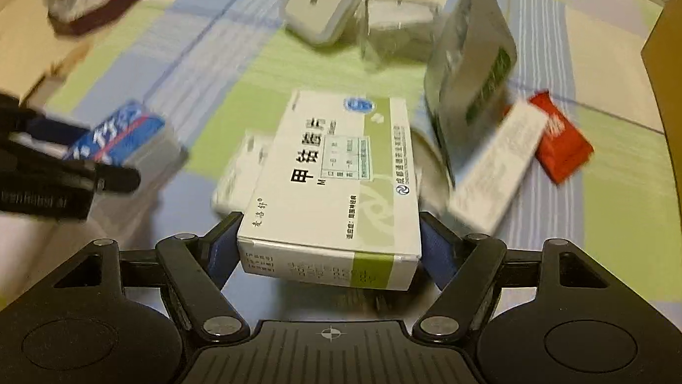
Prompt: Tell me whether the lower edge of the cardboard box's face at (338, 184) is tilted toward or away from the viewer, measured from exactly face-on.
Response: Toward.

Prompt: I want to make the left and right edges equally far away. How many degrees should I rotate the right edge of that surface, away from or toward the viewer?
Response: Turn it 4° toward the viewer.

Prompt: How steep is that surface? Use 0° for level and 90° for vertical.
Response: 8°.

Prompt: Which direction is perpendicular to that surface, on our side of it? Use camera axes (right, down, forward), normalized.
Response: x=0.06, y=-0.56, z=-0.83

